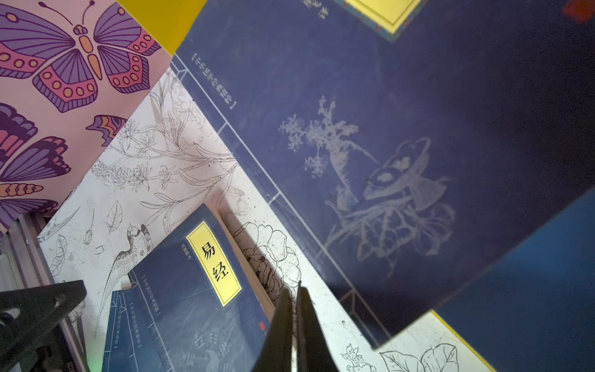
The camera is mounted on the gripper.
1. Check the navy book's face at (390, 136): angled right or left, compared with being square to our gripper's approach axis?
Left
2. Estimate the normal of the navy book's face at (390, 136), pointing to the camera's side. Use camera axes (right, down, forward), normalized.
(-0.37, -0.06, -0.93)
